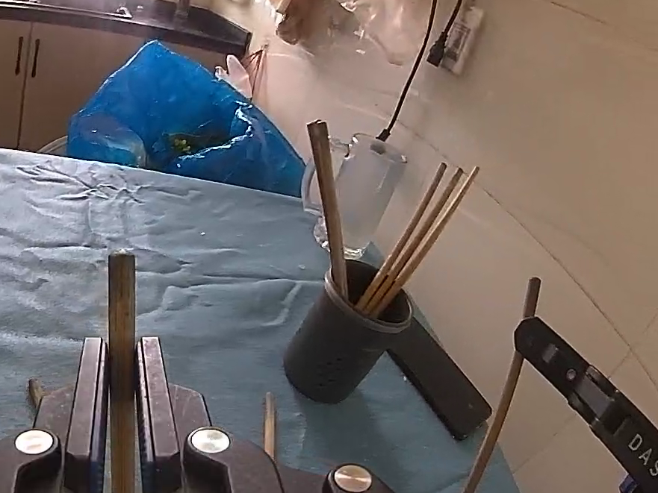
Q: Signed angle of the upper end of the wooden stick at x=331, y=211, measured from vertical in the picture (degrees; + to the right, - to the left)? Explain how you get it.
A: Ends: upper x=314, y=121; lower x=342, y=302
Result: -9
